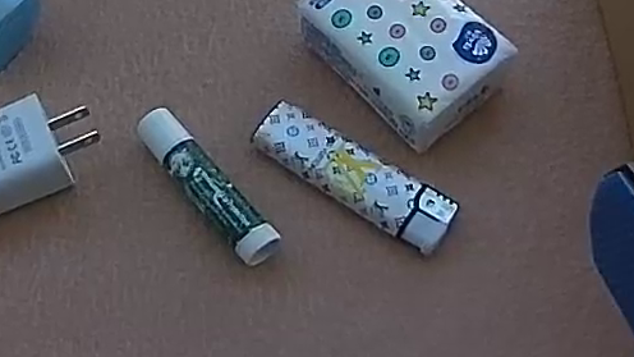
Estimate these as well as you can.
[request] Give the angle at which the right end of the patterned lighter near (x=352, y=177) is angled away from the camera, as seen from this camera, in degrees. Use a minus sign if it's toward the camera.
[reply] -12
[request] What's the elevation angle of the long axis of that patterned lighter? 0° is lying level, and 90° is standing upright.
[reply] 0 degrees.
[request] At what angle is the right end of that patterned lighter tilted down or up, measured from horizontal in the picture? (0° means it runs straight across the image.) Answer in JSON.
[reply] {"direction": "down", "degrees": 32}
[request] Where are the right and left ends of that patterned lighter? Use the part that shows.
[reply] (x=444, y=233) and (x=261, y=119)
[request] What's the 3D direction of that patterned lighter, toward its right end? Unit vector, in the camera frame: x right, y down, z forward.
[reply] (0.81, 0.53, -0.24)
